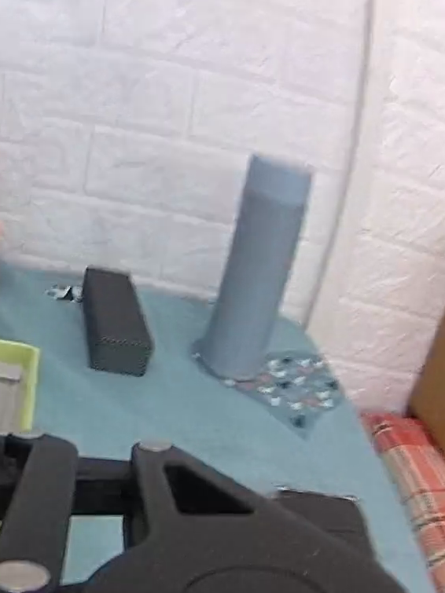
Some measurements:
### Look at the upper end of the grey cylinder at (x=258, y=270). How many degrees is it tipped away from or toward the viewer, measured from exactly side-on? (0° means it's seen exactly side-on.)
16° toward

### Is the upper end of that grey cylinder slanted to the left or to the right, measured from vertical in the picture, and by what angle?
16° right

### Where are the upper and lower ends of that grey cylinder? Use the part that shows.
(x=285, y=161) and (x=222, y=377)

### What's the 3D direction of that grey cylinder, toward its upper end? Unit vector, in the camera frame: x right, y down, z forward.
x=0.30, y=-0.90, z=-0.32

